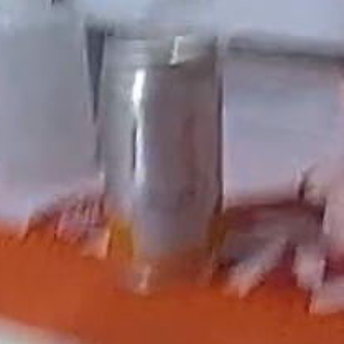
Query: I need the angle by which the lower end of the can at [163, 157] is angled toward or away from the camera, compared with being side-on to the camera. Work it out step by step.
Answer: Ends: lower [166, 282]; upper [162, 33]
Axis, upper to lower (right, down, forward): x=0.03, y=0.96, z=0.28
Result: 16 deg away.
